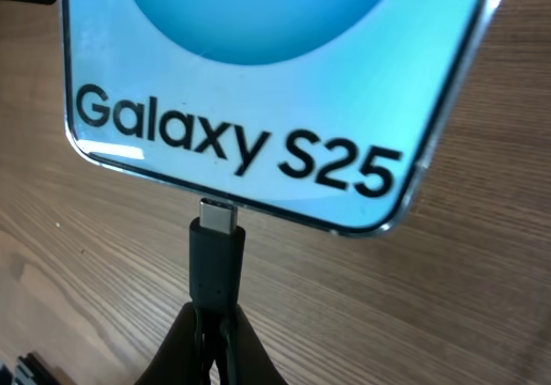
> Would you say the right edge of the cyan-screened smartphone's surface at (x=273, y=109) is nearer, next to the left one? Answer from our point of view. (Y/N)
Y
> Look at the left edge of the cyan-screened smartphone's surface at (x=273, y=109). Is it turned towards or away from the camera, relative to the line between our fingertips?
Away
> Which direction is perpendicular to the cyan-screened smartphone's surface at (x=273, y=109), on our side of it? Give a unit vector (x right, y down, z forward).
x=-0.23, y=0.26, z=-0.94
